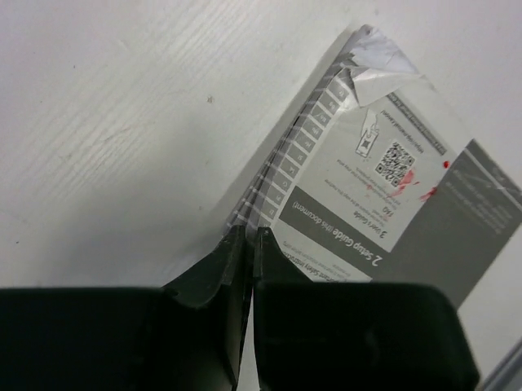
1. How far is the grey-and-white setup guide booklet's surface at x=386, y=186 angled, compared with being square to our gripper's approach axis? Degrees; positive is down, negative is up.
-34
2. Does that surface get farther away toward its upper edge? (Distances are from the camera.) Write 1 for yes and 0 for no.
0
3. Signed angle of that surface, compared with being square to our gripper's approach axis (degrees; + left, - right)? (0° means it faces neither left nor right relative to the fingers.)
-20
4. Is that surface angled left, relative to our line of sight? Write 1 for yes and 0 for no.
0
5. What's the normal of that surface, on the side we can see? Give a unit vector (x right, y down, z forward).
x=0.28, y=0.26, z=-0.92
